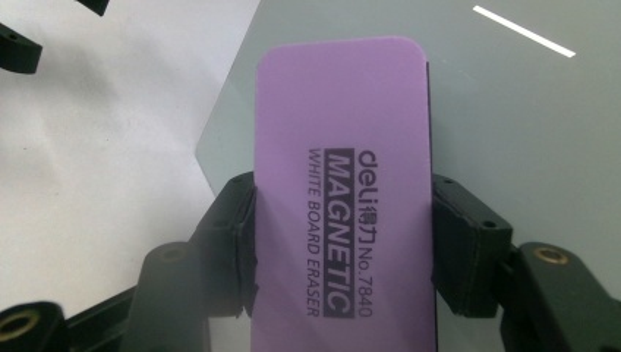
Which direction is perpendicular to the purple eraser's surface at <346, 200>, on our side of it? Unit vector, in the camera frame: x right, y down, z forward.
[-0.16, -0.15, -0.97]
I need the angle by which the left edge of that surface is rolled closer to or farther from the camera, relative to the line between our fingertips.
farther by 10°
